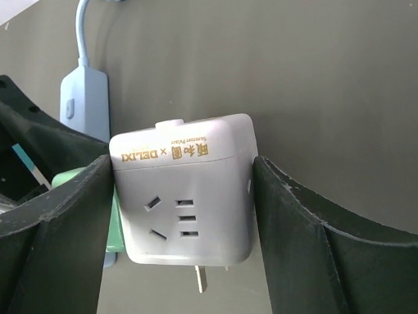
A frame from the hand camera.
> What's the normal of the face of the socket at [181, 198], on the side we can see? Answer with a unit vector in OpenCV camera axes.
(-0.25, 0.23, -0.94)
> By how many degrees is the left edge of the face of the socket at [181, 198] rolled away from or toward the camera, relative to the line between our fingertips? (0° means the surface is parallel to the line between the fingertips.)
18 degrees away
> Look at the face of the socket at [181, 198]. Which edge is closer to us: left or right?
right
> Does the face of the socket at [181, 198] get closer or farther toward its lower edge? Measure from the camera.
farther
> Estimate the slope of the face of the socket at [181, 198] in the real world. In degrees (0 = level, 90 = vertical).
31 degrees
